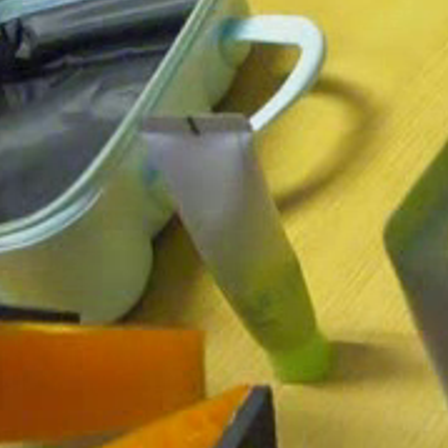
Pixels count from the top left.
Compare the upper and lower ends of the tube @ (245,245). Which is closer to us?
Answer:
the upper end
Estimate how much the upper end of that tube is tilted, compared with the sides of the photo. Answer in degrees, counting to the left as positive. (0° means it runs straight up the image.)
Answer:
24
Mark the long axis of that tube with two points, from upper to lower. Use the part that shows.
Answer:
(188,105) and (310,383)
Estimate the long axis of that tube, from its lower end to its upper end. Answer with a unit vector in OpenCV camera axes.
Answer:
x=-0.29, y=-0.76, z=-0.58
